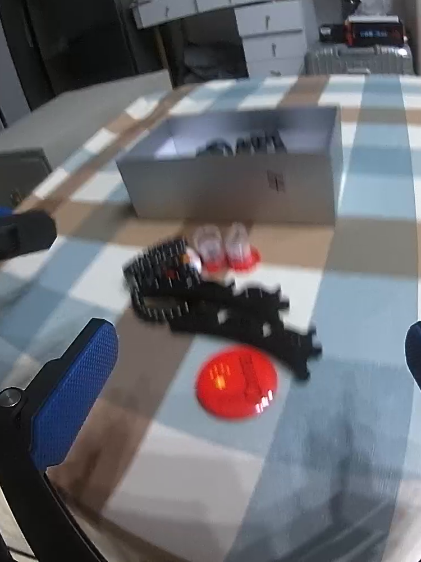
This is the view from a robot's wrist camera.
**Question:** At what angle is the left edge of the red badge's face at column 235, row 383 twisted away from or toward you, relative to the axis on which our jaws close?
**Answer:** 6 degrees away.

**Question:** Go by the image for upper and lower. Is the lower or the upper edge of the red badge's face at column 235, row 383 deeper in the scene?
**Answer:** Upper.

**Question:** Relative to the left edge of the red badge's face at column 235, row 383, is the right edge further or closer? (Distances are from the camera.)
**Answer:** Closer.

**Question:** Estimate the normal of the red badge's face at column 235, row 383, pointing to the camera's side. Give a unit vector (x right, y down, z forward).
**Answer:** [-0.21, -0.65, -0.73]

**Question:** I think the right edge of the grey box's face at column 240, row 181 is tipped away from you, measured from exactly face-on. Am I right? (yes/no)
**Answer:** No.

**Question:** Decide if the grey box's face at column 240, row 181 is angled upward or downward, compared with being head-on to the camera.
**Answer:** Down.

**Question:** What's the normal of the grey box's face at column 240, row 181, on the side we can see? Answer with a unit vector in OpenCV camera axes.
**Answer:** [-0.35, 0.72, -0.59]

